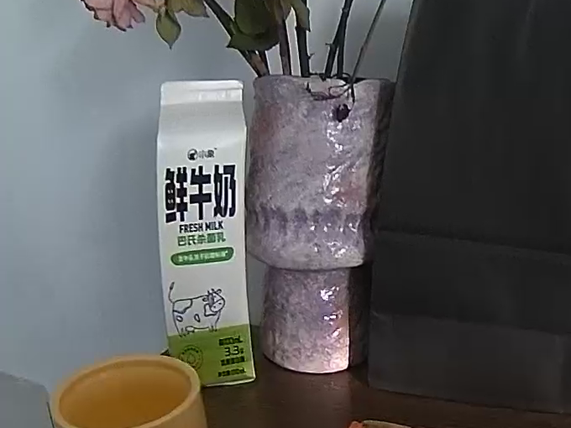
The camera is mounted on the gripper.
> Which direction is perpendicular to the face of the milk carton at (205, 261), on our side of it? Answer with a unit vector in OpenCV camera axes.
[0.21, 0.17, -0.96]
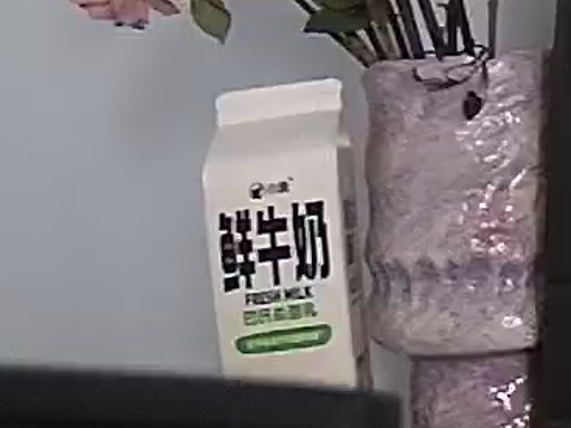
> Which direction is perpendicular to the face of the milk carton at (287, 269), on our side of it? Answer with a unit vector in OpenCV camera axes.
[-0.18, 0.04, -0.98]
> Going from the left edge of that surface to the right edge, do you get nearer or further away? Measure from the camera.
nearer
